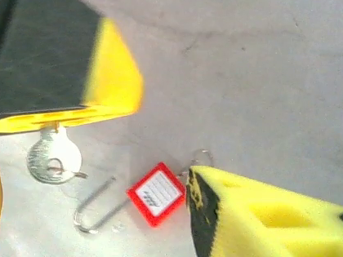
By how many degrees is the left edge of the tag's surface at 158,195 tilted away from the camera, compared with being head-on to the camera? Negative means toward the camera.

7

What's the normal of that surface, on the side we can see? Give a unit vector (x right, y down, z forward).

x=-0.09, y=-0.24, z=-0.97

